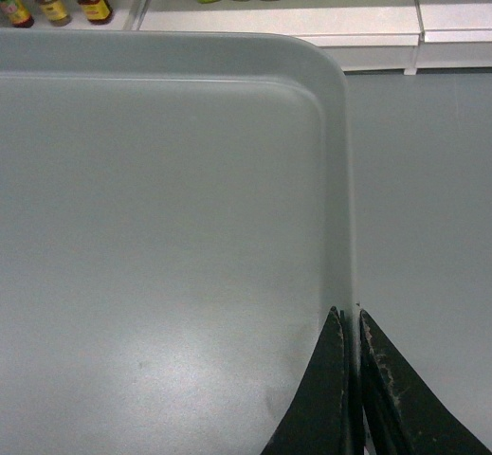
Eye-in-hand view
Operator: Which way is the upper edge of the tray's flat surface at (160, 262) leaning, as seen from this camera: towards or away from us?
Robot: away
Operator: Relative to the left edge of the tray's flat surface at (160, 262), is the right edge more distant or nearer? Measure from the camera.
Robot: nearer
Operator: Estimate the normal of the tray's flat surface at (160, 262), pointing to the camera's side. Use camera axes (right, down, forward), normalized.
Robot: x=-0.13, y=-0.51, z=-0.85
